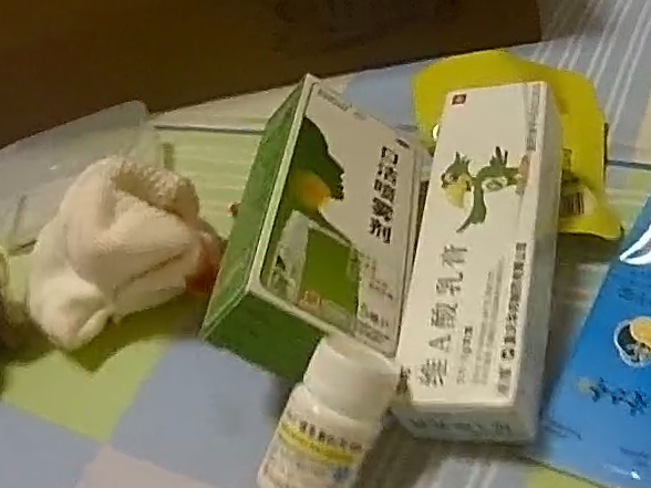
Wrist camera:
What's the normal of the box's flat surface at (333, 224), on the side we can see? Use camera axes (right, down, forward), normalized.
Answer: (0.54, -0.55, -0.64)
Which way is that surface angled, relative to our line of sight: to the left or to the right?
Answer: To the right.
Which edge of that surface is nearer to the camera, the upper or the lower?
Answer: The lower edge.
